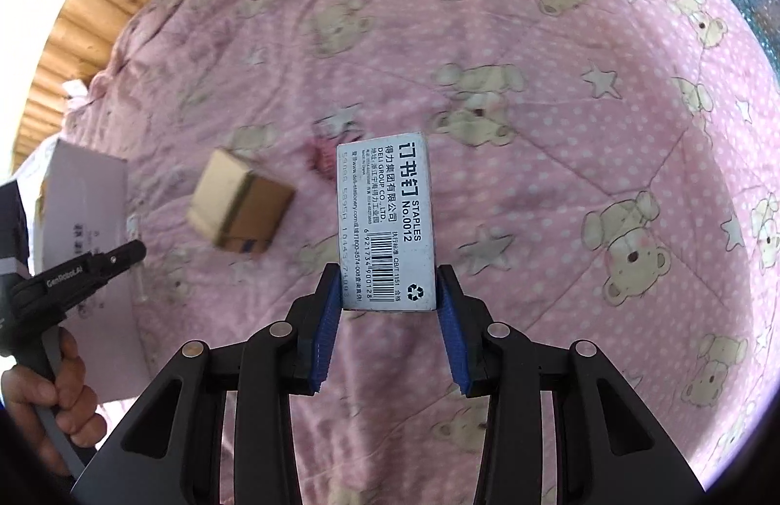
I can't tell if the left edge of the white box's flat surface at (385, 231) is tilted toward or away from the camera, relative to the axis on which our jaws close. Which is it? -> Away from the camera
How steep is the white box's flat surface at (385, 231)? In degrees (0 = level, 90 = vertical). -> 2°
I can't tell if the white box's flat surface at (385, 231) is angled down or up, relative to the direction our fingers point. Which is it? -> Up
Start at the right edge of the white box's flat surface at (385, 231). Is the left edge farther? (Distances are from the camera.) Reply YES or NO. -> YES
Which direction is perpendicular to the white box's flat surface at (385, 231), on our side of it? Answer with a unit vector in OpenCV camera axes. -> [-0.28, -0.01, -0.96]
